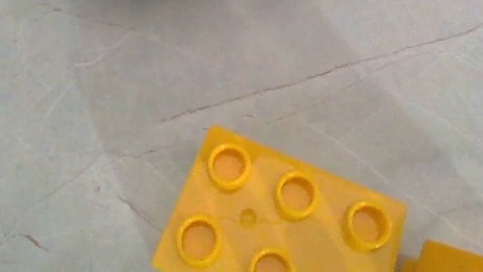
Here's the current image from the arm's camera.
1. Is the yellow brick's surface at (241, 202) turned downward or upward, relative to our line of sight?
Up
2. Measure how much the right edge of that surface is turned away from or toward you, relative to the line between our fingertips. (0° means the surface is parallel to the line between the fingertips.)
3° away
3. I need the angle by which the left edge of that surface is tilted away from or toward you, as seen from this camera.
2° toward
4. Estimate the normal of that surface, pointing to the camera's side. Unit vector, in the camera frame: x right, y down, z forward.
[0.04, -0.37, -0.93]
